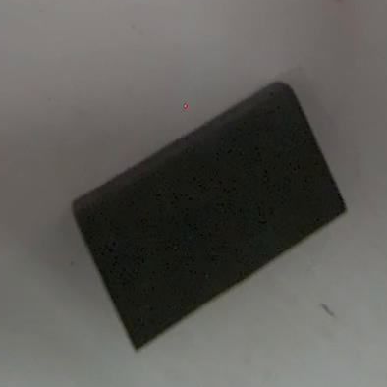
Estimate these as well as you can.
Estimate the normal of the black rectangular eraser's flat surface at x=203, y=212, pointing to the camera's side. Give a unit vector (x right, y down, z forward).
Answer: (0.23, 0.25, -0.94)
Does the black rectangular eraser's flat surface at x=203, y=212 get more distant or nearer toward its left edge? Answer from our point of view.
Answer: Nearer.
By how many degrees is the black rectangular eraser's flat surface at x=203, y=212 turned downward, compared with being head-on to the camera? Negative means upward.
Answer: 16
